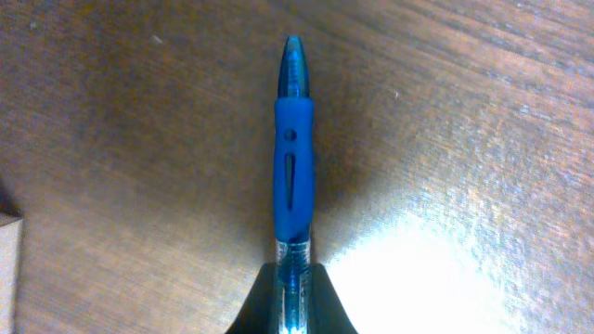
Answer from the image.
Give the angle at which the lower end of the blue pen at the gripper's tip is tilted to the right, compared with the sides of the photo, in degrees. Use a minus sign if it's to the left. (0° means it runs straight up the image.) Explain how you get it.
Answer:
Ends: lower (292, 333); upper (294, 36)
Result: 0
